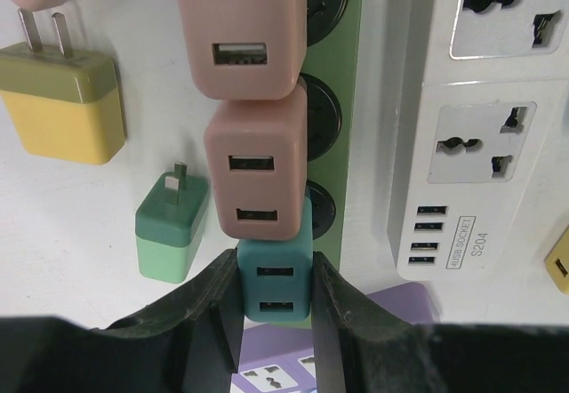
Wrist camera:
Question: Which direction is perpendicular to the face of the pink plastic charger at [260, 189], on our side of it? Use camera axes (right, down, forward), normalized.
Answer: x=-0.07, y=0.62, z=-0.78

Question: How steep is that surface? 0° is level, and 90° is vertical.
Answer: 3°

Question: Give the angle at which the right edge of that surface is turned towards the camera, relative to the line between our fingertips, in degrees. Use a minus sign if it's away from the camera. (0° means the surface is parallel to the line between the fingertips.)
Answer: 3

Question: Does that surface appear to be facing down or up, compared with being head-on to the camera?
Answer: down

